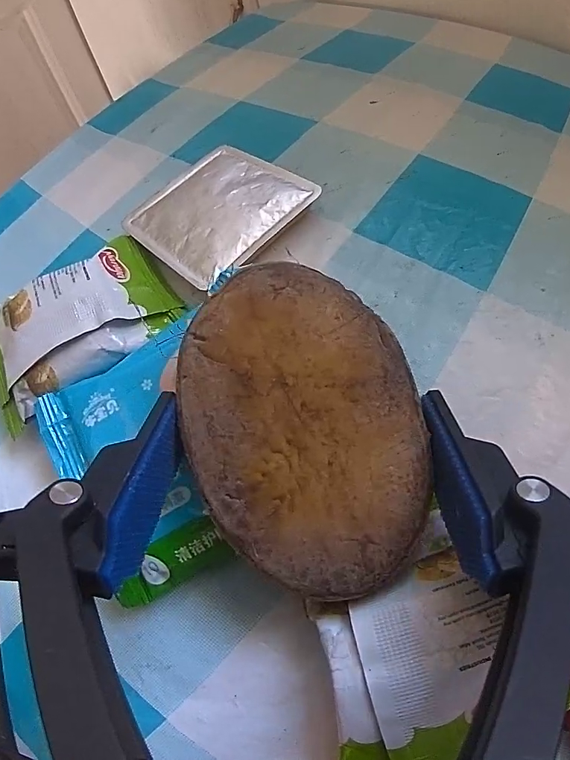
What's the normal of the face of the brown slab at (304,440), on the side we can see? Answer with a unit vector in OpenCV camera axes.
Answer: [-0.10, -0.28, -0.95]
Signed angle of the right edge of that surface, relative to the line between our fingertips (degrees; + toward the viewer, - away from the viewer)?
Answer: 3
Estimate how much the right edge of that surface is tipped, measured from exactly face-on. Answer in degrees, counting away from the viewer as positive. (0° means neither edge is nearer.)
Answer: -4
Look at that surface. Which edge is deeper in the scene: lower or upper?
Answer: The upper edge.
